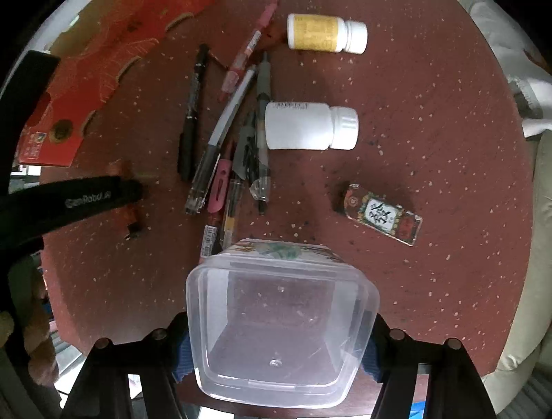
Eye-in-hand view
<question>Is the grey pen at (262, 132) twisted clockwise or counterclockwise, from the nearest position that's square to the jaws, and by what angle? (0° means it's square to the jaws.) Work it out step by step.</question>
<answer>Ends: upper (264, 51); lower (262, 214)
Axis, lower to upper (right, down, forward): (0.00, -1.00, -0.03)
Fingers: (0.01, -0.14, 0.99)
Result: 0°</answer>
